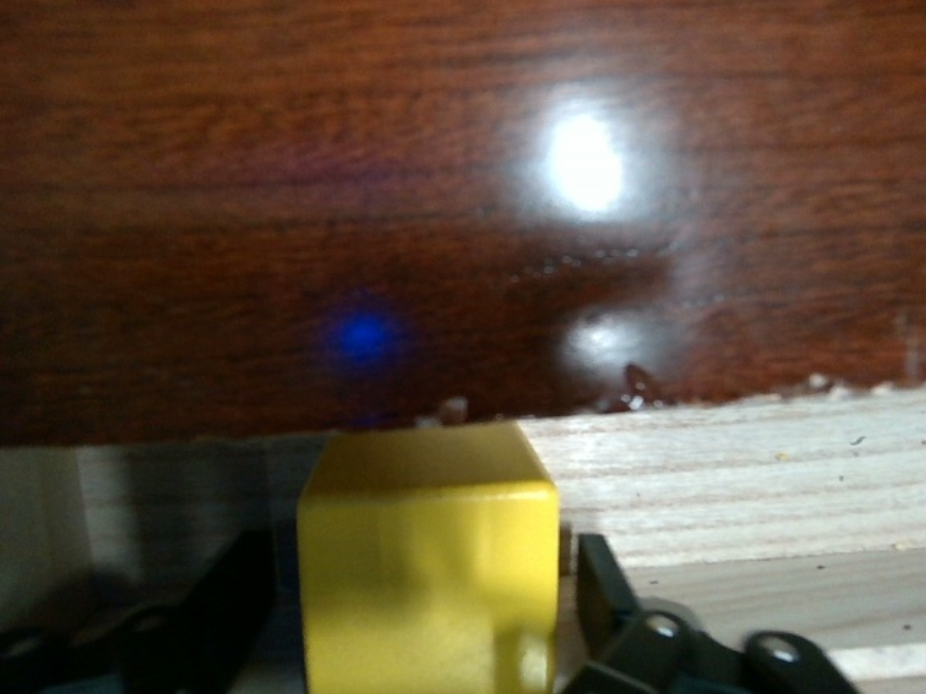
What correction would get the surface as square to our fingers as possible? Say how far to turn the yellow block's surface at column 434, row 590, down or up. Turn it 1° up.
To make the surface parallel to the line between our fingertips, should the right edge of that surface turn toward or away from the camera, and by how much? Turn it 6° toward the camera.
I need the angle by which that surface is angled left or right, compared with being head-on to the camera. 4° right.
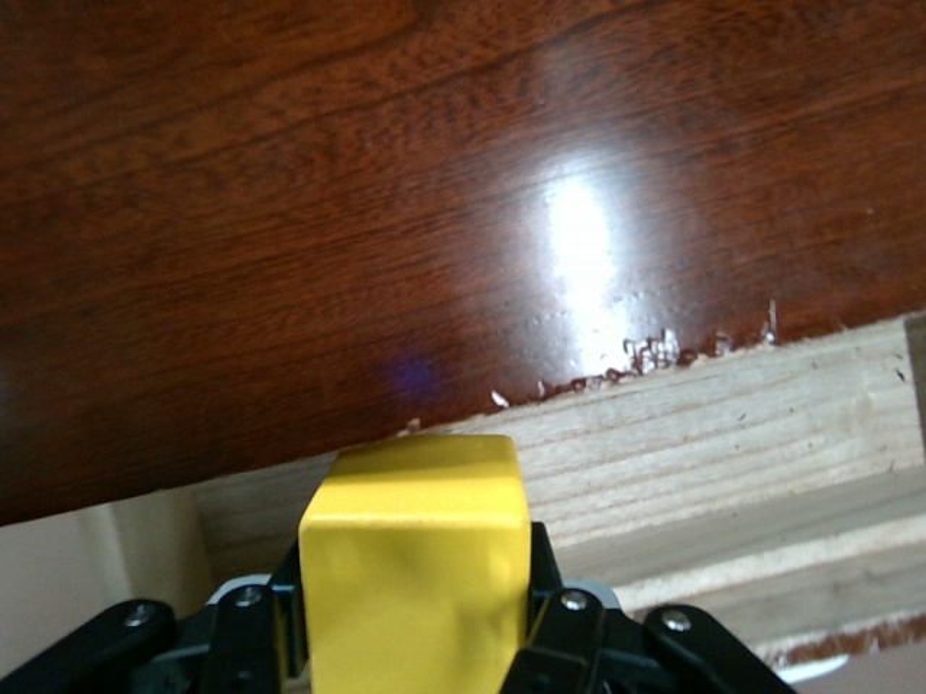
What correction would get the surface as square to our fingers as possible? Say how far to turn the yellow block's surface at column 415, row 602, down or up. Turn it 2° up.
